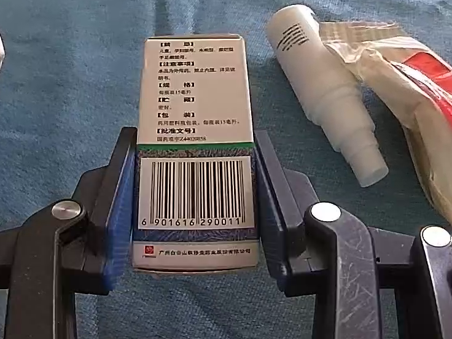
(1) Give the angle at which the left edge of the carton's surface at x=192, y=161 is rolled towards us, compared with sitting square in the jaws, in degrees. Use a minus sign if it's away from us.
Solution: -4
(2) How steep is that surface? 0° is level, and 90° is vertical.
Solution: 12 degrees
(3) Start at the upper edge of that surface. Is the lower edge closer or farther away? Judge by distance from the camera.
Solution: Closer
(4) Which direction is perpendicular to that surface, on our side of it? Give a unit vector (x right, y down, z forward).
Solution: (0.02, -0.28, -0.96)
